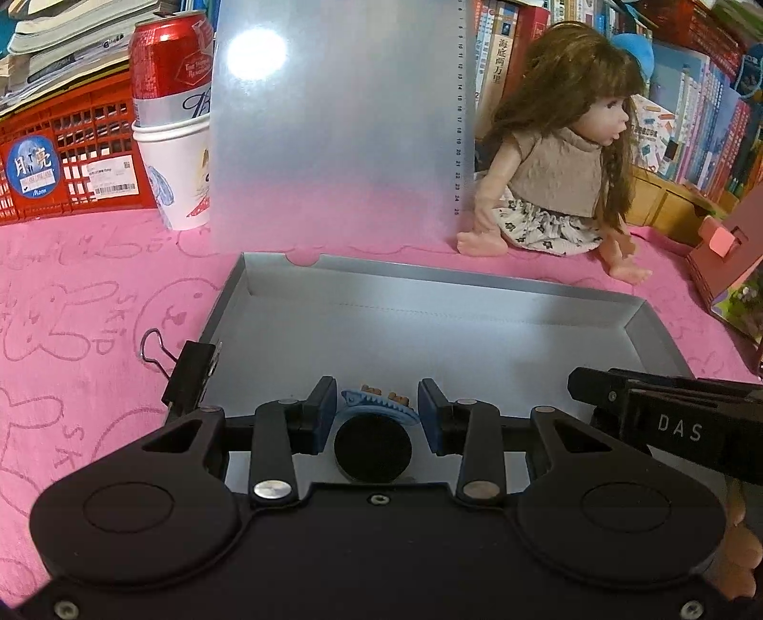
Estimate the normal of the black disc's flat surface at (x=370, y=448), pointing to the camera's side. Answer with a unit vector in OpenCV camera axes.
[0.12, -0.67, -0.73]

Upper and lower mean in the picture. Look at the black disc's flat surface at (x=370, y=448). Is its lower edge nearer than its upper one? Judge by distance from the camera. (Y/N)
Y

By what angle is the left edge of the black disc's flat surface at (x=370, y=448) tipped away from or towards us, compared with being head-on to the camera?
towards us by 6 degrees

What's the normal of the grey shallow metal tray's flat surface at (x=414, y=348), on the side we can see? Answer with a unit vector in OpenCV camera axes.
[0.14, -0.70, -0.70]

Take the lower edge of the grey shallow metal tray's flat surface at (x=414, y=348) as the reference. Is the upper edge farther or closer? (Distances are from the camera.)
farther

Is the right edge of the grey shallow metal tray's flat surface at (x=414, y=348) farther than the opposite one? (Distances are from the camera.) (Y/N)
Y

